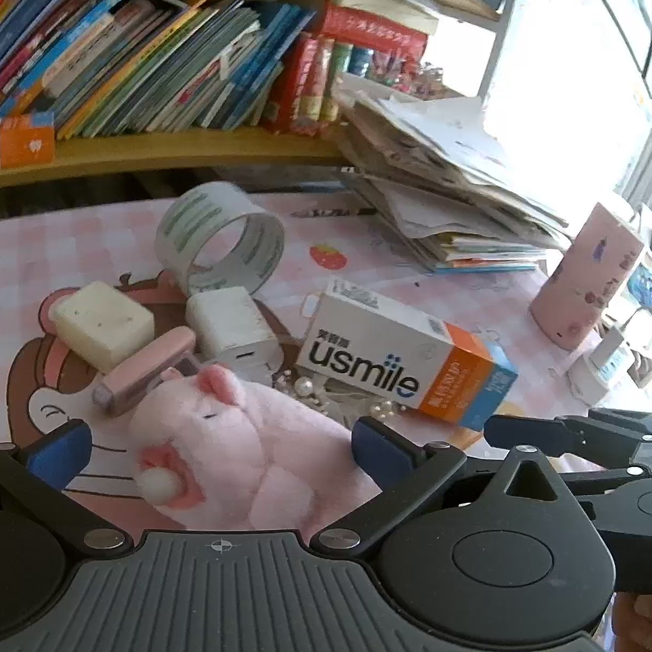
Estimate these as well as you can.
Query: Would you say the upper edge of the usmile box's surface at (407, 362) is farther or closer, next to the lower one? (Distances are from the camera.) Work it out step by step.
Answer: Normal (right, down, forward): x=-0.06, y=0.38, z=-0.93
Result: closer
